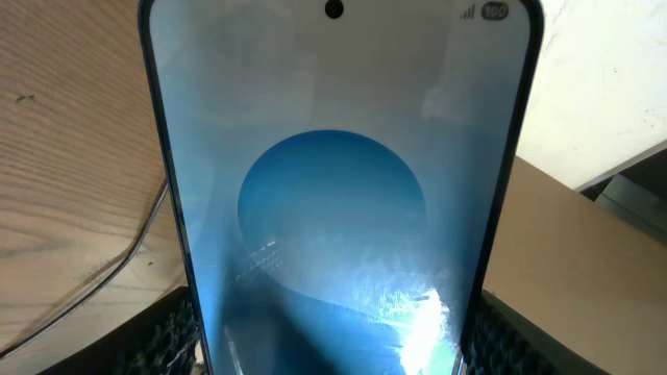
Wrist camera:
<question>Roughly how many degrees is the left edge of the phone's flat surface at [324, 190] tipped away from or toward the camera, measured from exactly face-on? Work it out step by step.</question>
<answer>Normal (right, down, forward): [-0.06, 0.35, -0.93]
Result: 5 degrees away.</answer>
